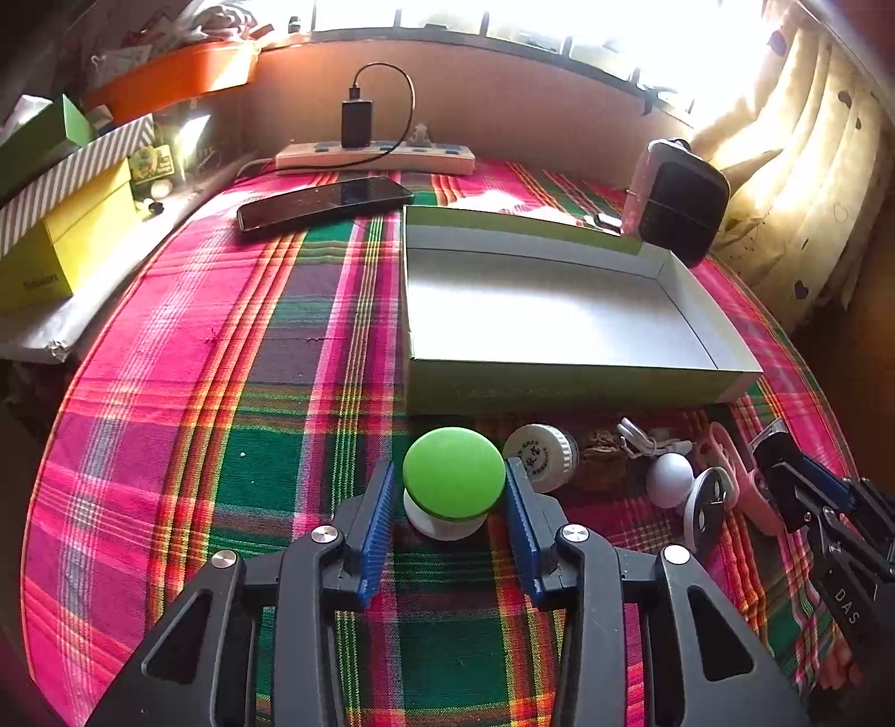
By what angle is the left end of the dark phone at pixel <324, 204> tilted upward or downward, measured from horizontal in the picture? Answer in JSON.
{"direction": "down", "degrees": 12}
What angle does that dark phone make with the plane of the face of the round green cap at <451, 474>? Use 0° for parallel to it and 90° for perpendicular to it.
4°
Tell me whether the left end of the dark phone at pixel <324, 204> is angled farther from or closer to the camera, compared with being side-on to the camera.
closer
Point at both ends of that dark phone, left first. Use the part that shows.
<238, 226> and <411, 190>
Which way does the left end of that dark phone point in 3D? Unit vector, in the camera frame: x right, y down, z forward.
(-0.84, 0.32, -0.44)
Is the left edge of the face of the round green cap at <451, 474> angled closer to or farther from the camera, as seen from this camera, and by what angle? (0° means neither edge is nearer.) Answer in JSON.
{"direction": "closer", "degrees": 6}
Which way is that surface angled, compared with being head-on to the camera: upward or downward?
up
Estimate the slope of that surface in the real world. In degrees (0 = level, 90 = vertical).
4°
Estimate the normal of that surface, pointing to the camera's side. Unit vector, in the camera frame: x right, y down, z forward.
(0.08, -0.63, -0.78)
